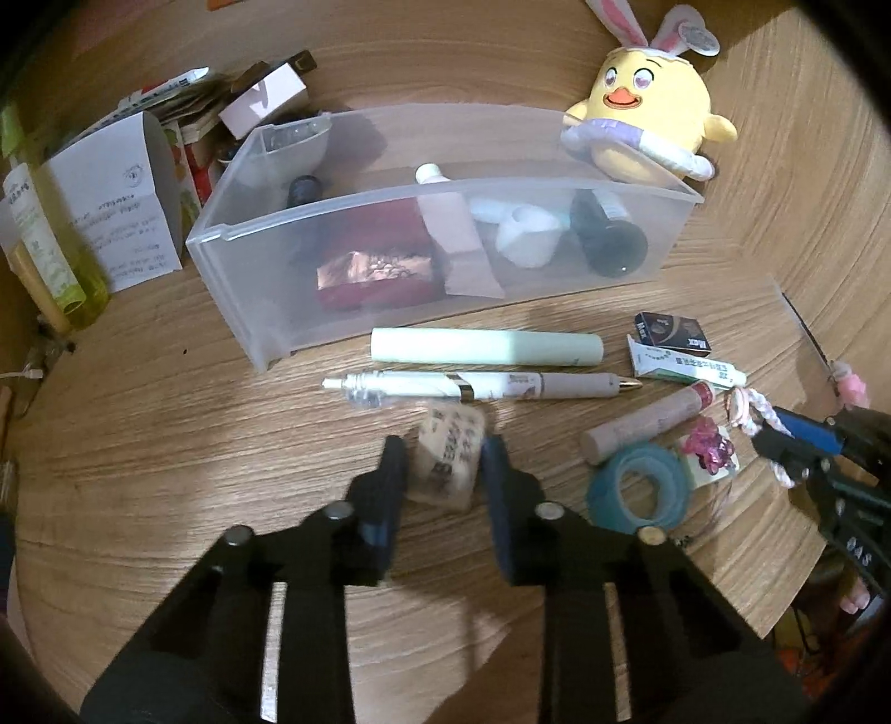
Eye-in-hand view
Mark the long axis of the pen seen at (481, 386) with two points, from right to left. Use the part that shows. (640, 385) and (322, 384)
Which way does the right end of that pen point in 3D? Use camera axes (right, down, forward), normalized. (1.00, 0.01, 0.03)
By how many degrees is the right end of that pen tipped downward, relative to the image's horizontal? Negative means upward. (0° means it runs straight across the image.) 0
